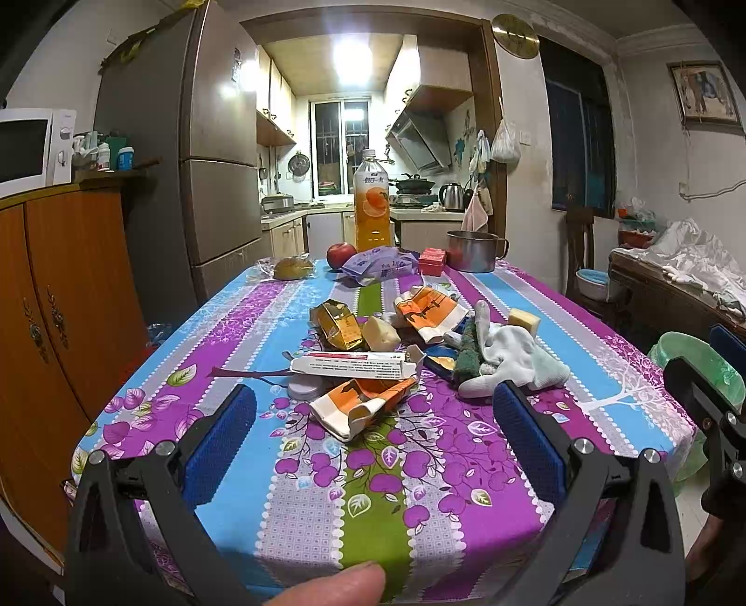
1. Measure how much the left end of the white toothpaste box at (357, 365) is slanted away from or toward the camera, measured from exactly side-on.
away from the camera by 14°
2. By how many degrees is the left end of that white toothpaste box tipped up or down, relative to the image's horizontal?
up by 2°
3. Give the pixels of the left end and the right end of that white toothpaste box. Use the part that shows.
(290, 362) and (424, 366)
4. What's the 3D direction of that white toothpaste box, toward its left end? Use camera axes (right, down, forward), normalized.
x=-0.98, y=0.01, z=0.18
